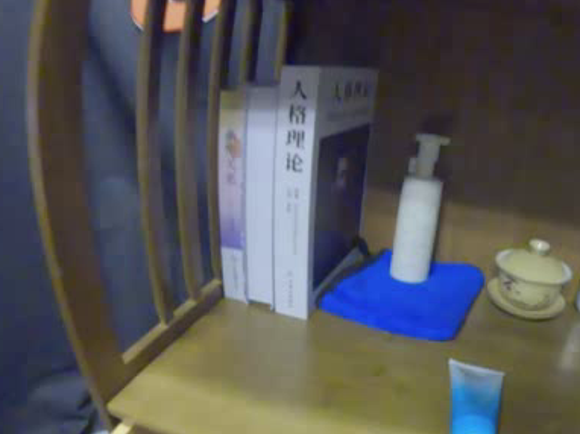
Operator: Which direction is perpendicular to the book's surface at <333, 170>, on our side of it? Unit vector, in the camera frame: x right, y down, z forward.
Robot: [0.89, 0.15, -0.42]
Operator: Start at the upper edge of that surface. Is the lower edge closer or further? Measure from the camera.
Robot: Further.
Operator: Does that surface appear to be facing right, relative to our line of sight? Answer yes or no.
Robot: Yes.
